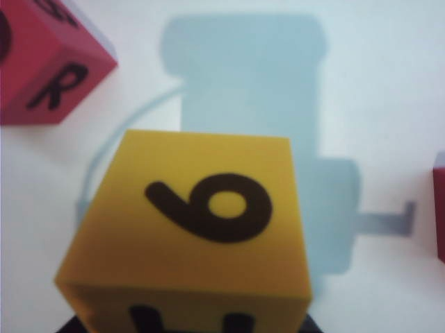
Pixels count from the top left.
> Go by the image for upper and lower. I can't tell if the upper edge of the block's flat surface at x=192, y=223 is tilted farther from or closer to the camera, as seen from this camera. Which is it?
Farther
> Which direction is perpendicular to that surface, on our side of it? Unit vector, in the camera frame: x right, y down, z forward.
(0.01, -0.72, -0.69)
